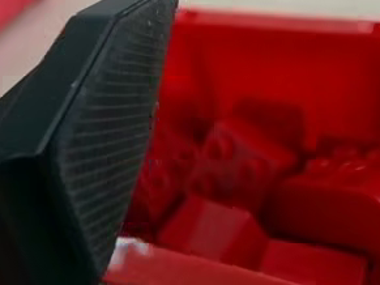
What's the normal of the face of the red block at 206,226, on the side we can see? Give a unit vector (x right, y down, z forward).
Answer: (-0.40, -0.72, -0.56)
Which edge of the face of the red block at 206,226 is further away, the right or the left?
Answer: left
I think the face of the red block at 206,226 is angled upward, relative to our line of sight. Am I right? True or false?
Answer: true
